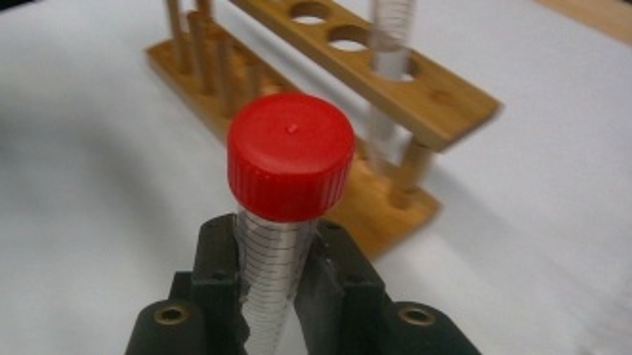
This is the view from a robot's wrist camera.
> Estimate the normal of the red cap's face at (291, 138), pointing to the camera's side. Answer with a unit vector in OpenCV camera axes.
(0.09, -0.61, -0.78)
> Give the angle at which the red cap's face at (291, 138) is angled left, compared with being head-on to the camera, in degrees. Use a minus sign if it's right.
-3
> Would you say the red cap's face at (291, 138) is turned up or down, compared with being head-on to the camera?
Up
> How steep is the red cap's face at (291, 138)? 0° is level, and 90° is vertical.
3 degrees
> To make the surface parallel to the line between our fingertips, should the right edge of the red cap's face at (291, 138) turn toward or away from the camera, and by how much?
Turn it away from the camera by 5 degrees
